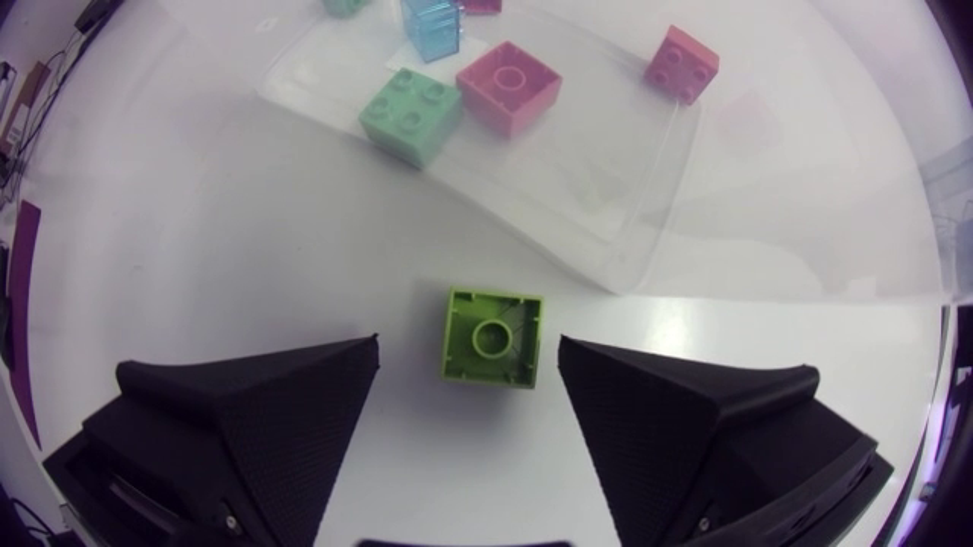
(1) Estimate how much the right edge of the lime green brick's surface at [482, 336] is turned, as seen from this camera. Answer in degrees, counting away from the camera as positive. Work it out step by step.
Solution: Normal (right, down, forward): (0.06, -0.15, -0.99)
Result: 3
